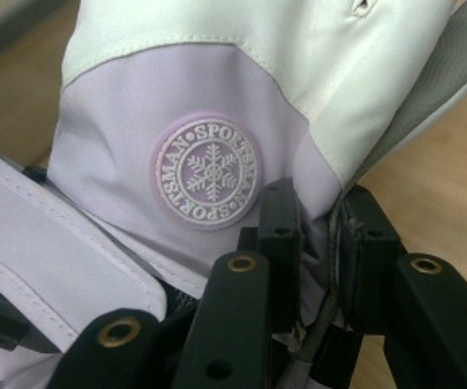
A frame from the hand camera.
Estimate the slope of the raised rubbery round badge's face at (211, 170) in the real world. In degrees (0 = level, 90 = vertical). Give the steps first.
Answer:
Normal (right, down, forward): x=0.21, y=0.22, z=-0.95
Up: x=-0.26, y=-0.47, z=-0.85
Result: 50 degrees
